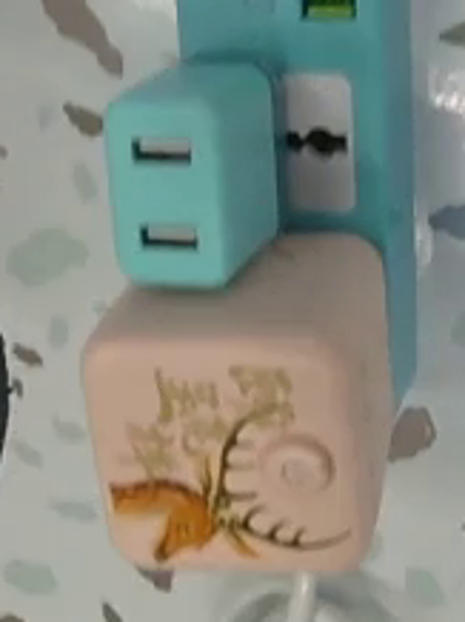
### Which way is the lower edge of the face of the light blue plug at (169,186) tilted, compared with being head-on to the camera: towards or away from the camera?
away from the camera

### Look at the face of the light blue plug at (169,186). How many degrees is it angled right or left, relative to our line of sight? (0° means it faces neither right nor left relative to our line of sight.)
22° left

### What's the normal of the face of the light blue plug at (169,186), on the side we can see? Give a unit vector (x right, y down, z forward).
(-0.32, 0.36, -0.88)

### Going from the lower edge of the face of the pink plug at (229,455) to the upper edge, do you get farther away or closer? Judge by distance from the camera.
closer

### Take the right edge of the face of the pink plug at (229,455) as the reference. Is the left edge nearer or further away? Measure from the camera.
further away

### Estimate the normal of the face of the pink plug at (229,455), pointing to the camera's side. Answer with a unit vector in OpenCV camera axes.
(-0.24, 0.40, -0.88)

